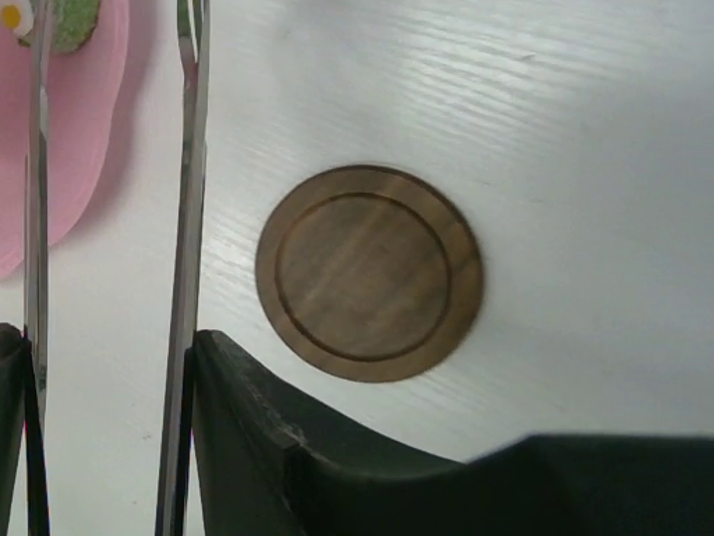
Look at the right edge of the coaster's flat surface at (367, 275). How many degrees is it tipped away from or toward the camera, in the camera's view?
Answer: toward by 15 deg
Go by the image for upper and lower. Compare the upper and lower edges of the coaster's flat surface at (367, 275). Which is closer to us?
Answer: upper
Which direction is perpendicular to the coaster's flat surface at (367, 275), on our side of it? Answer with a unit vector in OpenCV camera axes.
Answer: x=-0.27, y=0.19, z=-0.94
